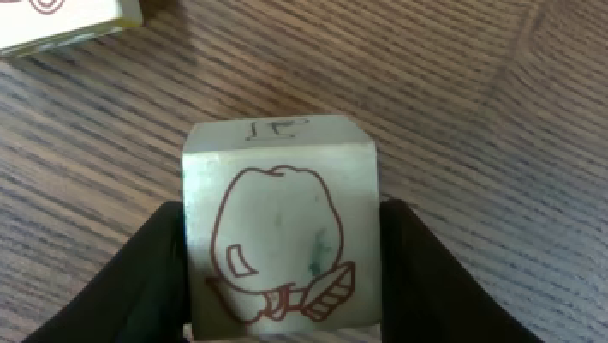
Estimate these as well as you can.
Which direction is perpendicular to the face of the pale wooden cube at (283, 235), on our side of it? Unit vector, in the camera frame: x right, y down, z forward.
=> x=0.12, y=0.23, z=-0.97
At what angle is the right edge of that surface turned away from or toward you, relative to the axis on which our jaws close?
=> 5° away
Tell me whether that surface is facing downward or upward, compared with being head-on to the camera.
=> down
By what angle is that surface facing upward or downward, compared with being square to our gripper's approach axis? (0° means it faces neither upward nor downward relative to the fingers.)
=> 27° up
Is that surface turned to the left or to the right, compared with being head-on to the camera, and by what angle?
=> 5° right
